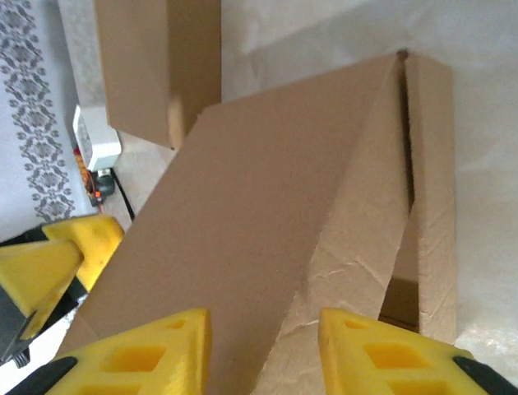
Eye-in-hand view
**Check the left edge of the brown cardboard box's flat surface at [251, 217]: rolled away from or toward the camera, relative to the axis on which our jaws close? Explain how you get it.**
Normal (right, down, forward): x=-0.61, y=-0.55, z=-0.57
Line between the fingertips: x=1.00, y=0.00, z=-0.01
Result: away from the camera

